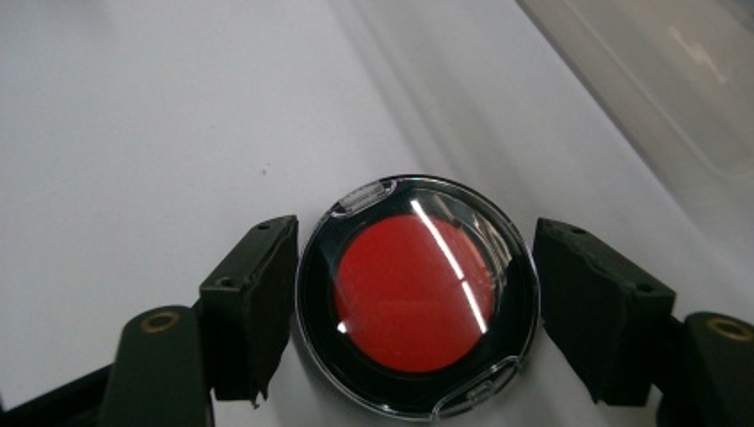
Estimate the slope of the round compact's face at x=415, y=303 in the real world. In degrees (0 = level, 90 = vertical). 1 degree
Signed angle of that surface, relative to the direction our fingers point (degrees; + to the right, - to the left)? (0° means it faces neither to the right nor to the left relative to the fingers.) -1
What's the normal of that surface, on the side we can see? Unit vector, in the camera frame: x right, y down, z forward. [-0.01, -0.34, -0.94]
